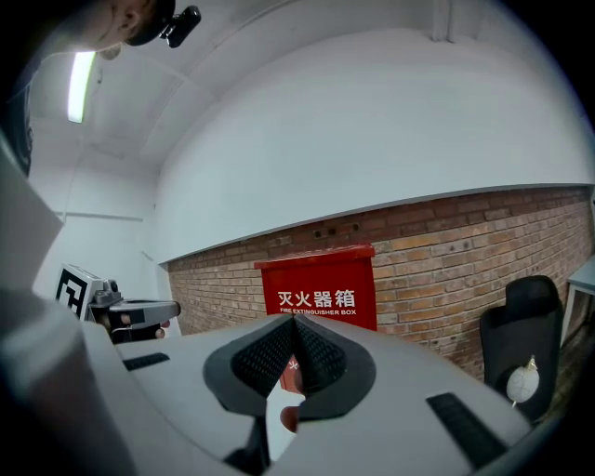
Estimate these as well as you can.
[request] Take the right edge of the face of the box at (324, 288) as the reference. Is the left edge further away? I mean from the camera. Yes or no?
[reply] yes
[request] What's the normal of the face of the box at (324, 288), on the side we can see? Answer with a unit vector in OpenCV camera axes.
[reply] x=-0.43, y=0.00, z=-0.90
